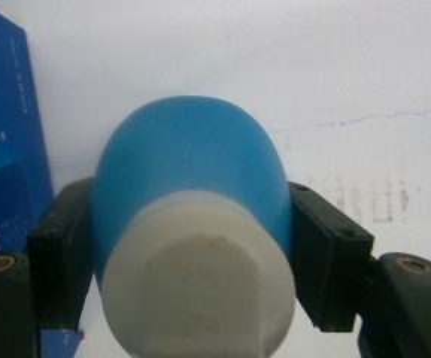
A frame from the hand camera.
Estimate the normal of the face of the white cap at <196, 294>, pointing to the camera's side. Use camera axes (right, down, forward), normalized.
[0.12, 0.06, -0.99]
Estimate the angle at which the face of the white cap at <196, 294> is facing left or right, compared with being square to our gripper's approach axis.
4° left
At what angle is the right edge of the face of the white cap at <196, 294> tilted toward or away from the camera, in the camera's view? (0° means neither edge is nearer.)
3° away
